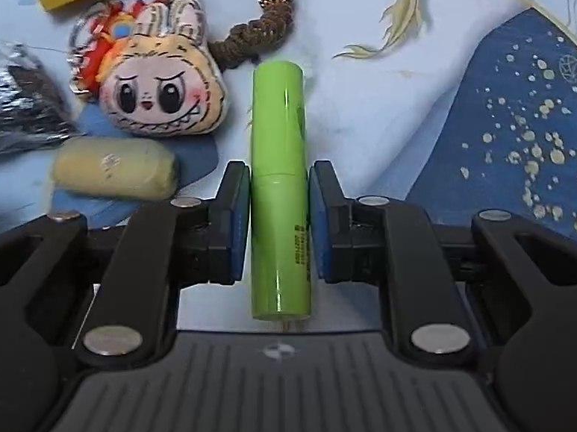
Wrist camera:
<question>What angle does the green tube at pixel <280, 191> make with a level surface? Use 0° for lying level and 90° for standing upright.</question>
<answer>3 degrees</answer>
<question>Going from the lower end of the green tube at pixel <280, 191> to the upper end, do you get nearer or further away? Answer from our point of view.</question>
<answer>further away</answer>
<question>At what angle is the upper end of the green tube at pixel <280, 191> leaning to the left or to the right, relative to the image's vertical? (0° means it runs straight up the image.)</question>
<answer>0 degrees</answer>
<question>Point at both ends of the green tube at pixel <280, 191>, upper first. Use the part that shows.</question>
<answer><281, 60> and <280, 321></answer>
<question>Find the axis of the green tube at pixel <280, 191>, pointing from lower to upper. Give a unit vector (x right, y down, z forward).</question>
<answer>x=0.00, y=-0.96, z=0.29</answer>
